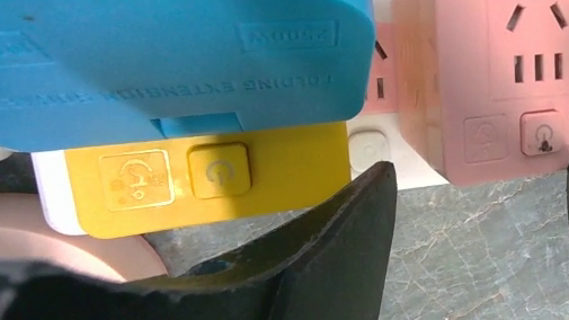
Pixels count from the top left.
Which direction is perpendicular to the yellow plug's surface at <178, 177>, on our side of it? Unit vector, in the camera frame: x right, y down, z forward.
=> [-0.01, 0.32, -0.95]
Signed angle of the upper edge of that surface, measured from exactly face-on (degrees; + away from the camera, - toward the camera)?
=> -21
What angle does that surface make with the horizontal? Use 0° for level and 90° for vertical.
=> 3 degrees
